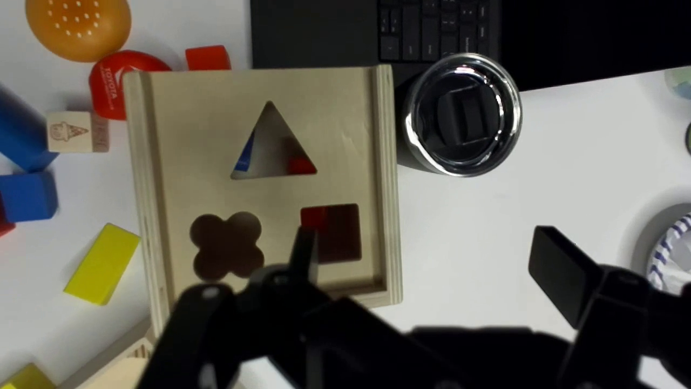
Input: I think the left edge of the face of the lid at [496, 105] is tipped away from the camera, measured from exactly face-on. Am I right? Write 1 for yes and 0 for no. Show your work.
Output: Normal (right, down, forward): [0.22, 0.04, -0.98]
Result: 0
